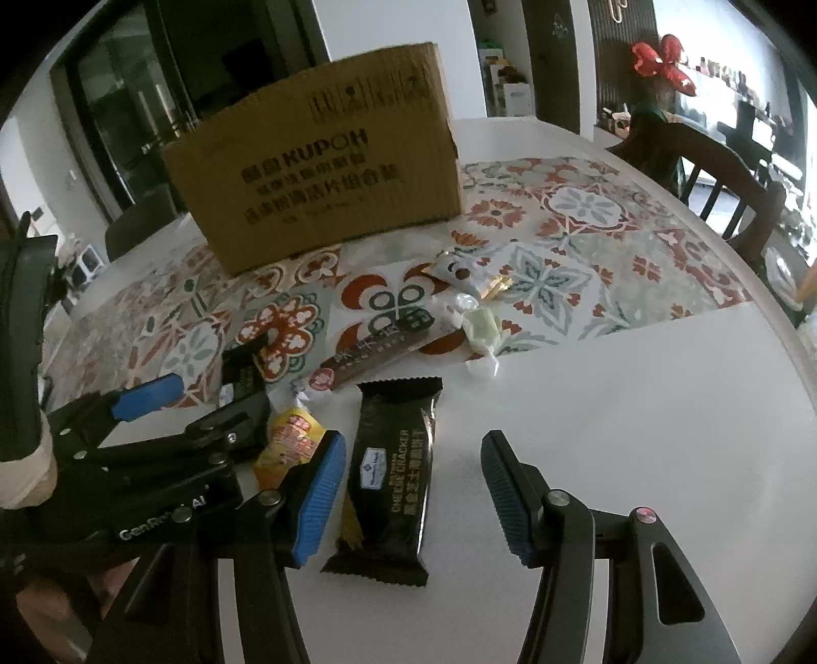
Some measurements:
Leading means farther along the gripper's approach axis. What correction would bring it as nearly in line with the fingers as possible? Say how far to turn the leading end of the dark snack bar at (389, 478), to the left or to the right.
Turn it to the left by 4°
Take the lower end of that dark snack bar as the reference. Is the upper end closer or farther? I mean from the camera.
Farther
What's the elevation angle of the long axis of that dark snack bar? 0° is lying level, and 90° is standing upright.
2°
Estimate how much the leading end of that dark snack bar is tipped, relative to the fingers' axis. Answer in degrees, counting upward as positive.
36
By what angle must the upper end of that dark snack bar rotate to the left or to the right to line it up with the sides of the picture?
Turn it to the left by 6°
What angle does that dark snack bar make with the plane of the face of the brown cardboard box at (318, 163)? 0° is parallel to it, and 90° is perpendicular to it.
82°
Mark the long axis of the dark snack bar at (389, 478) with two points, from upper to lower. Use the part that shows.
(399, 372) and (379, 582)
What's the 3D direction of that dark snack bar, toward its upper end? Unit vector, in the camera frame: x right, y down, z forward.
(0.07, -0.73, 0.68)
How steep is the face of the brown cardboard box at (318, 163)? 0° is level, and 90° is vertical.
89°
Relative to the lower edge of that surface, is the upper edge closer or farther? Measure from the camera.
Closer
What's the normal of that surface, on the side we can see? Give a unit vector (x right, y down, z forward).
(0.06, 0.75, -0.65)
